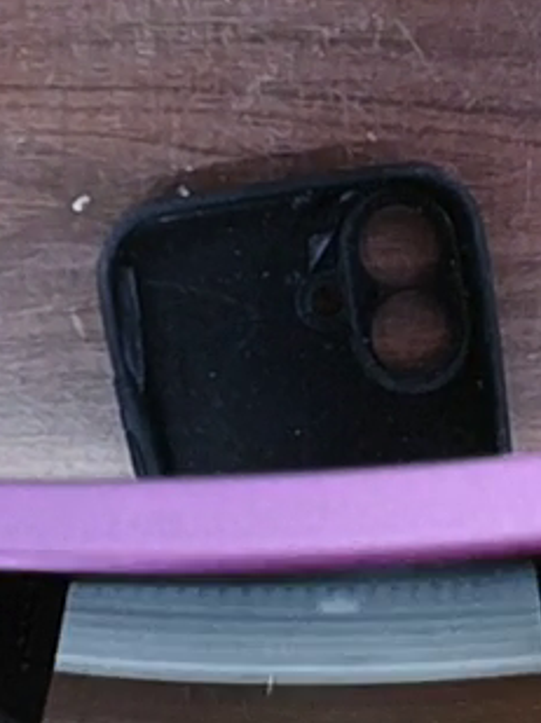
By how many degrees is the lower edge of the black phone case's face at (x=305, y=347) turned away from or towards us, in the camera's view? away from us by 7°
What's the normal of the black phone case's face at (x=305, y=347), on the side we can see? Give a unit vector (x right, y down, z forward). (-0.01, 0.14, -0.99)
